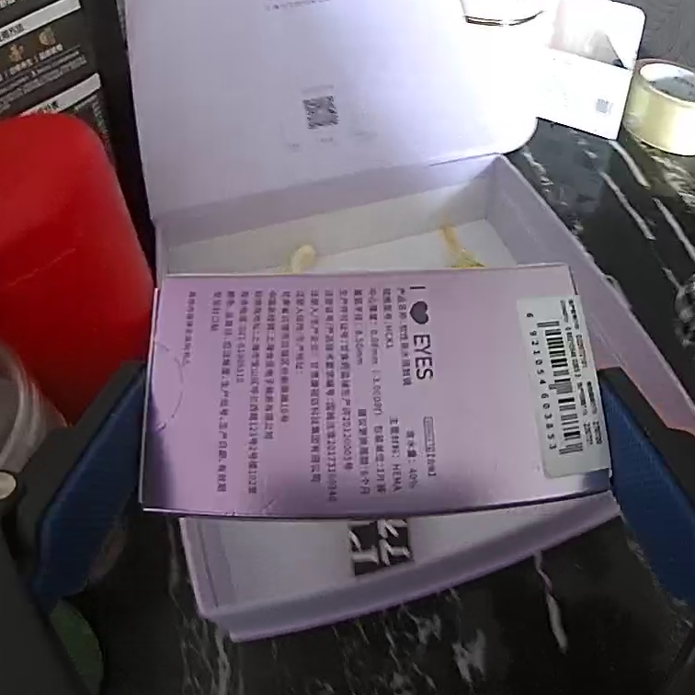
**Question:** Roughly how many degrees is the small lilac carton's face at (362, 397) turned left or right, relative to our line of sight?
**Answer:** 0°.

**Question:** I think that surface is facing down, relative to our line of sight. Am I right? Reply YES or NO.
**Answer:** NO

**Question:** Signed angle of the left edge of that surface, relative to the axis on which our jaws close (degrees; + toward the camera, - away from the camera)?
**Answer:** -1

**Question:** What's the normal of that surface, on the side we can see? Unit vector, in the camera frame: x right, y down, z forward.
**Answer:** (-0.03, -0.30, -0.95)

